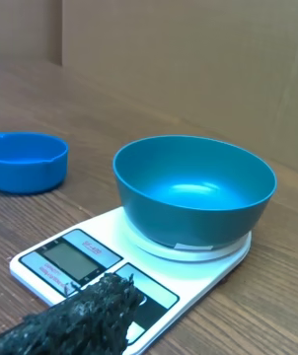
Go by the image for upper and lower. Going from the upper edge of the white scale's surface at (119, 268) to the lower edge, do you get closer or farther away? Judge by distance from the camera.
closer
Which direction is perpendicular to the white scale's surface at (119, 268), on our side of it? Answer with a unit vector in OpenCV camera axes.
x=-0.01, y=-0.84, z=-0.55
